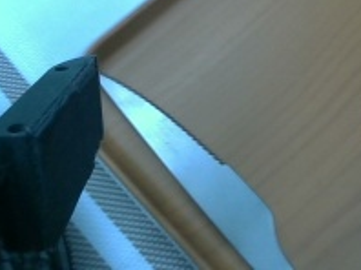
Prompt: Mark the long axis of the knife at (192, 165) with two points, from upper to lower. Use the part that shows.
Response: (105, 73) and (290, 267)

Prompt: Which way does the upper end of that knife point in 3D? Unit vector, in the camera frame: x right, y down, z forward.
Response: x=-0.69, y=-0.70, z=0.16

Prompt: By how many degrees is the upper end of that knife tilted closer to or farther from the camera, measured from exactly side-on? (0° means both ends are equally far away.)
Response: farther by 6°

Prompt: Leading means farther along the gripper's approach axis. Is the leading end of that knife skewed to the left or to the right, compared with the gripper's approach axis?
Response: left

